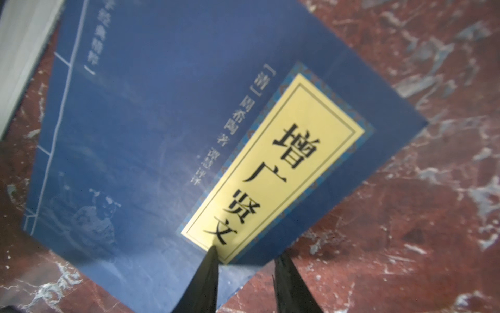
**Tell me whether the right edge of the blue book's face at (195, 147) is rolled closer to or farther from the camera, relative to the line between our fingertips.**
closer

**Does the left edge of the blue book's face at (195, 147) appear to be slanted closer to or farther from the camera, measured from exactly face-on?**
farther

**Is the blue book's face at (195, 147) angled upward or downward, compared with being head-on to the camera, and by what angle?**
down by 19°

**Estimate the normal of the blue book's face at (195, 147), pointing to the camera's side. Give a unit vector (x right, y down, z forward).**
(-0.15, 0.34, -0.93)

